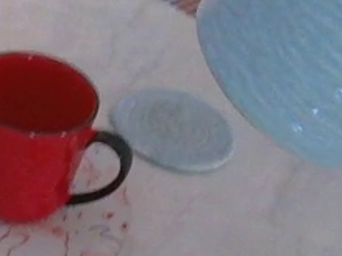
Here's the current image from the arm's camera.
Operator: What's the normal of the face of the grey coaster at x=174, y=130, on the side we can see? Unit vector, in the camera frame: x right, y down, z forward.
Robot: x=0.30, y=-0.77, z=-0.56
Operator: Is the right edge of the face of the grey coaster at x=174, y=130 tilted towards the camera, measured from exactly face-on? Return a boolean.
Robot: False
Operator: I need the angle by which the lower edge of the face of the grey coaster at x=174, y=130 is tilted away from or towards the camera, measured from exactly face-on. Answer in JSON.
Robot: {"direction": "towards", "degrees": 54}
